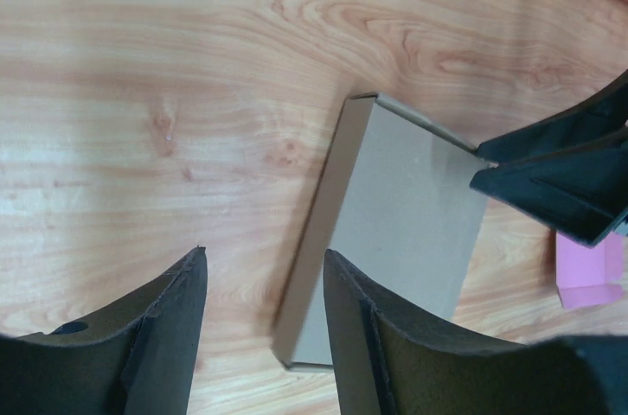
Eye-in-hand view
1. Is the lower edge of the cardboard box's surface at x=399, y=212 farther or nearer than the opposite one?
farther
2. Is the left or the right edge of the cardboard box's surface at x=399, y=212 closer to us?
the left edge
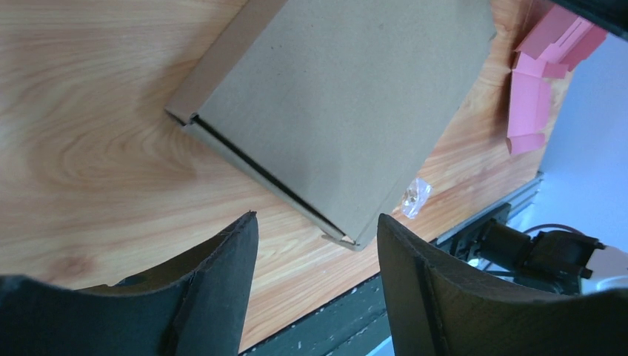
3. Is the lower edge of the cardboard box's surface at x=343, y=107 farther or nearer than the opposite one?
farther
